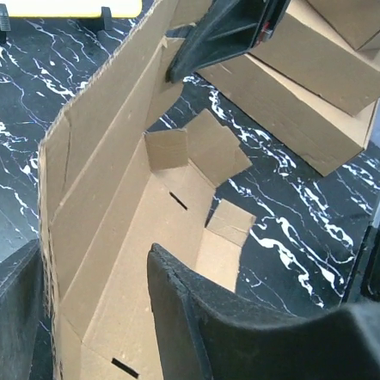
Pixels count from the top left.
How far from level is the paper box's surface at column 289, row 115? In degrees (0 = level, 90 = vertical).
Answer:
82 degrees
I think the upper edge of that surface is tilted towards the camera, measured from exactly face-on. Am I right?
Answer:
yes
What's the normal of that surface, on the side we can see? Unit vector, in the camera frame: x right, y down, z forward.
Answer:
x=-0.34, y=0.48, z=-0.81
